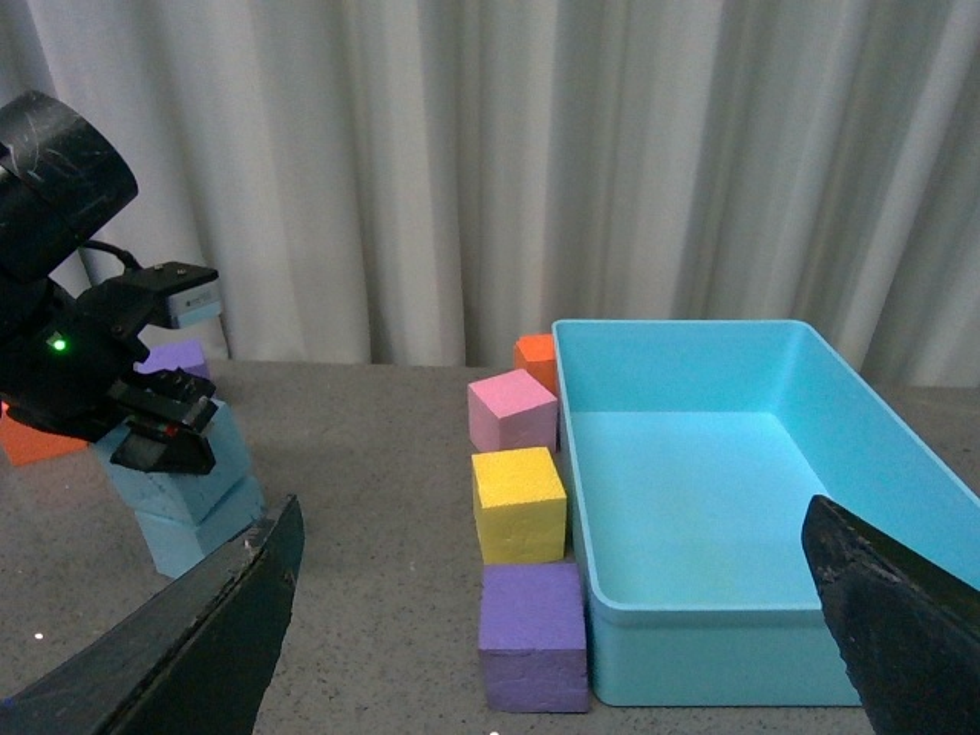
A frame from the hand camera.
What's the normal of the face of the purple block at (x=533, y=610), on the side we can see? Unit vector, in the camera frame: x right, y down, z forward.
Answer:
(-0.07, -0.88, -0.48)
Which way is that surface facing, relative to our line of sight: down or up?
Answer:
Up.
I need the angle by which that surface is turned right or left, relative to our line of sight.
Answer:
2 deg left.
